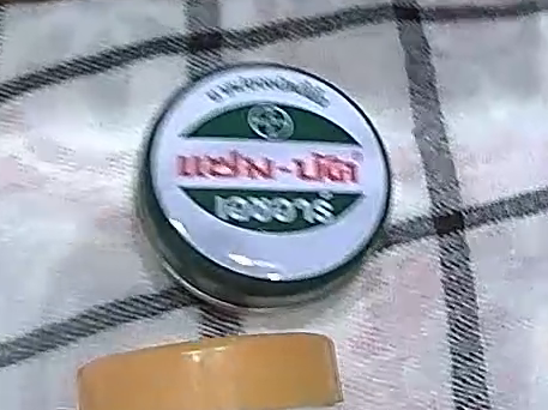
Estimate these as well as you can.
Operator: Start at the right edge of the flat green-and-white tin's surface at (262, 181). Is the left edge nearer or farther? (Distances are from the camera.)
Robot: Nearer.
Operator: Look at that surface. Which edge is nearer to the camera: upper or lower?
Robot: Lower.
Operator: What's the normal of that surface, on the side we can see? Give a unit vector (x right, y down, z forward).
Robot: x=0.17, y=-0.38, z=-0.91
